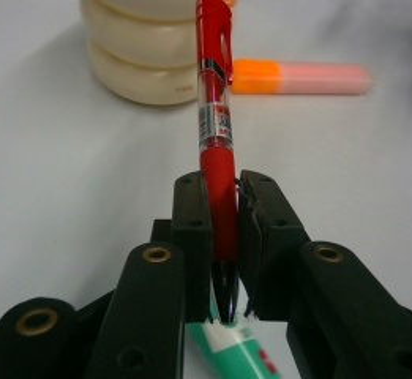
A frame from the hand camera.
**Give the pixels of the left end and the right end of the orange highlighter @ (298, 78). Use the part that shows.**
(231, 76) and (372, 81)

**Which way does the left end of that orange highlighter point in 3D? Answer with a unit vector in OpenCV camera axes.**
x=-0.98, y=0.02, z=-0.21

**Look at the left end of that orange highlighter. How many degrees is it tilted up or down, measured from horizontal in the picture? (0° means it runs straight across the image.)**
2 degrees up

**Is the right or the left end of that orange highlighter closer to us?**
left

